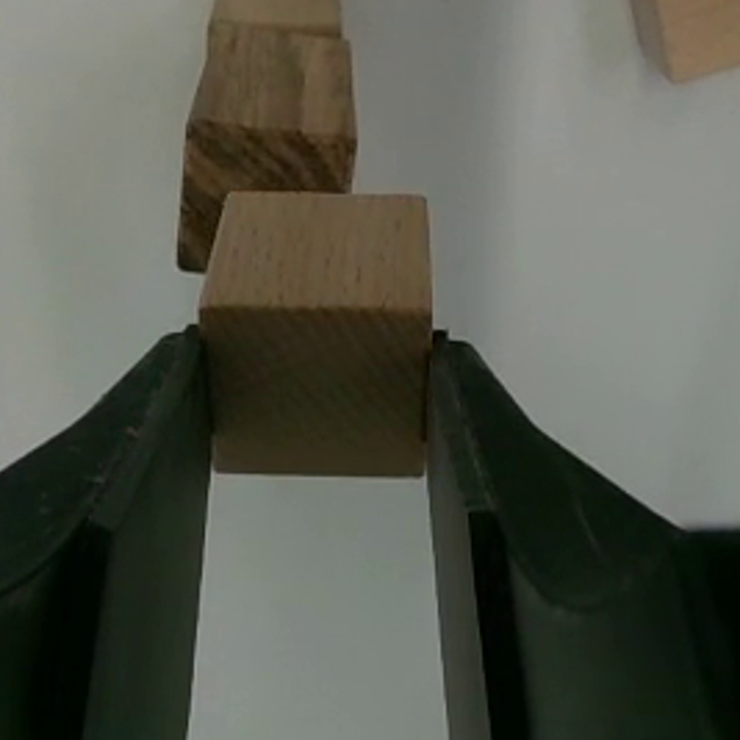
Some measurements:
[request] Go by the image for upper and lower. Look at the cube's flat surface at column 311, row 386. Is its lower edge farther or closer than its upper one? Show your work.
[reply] Normal (right, down, forward): [-0.01, 0.61, -0.79]
Result: Farther
